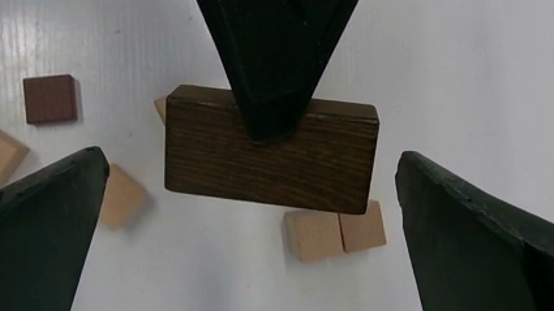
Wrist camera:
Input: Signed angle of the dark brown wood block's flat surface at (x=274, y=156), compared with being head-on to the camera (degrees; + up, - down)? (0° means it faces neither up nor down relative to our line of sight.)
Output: -19
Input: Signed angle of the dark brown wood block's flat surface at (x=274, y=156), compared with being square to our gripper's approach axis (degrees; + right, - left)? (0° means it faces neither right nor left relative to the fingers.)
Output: -5
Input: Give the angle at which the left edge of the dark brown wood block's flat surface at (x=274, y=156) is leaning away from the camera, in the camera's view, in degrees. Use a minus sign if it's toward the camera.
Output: 4
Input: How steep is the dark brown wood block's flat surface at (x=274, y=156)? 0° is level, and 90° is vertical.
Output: 24°.
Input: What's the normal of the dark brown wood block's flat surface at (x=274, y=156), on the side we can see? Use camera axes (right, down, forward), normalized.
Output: x=-0.06, y=0.31, z=-0.95
